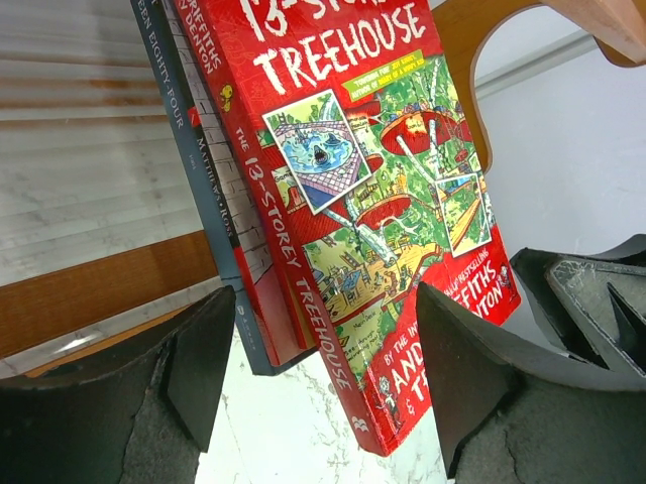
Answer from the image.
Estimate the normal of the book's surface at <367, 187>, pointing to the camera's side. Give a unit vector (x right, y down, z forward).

x=0.61, y=-0.11, z=-0.79

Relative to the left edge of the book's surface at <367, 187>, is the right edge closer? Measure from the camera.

no

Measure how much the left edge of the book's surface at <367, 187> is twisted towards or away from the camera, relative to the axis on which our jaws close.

towards by 39°

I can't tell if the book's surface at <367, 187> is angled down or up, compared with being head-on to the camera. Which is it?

up

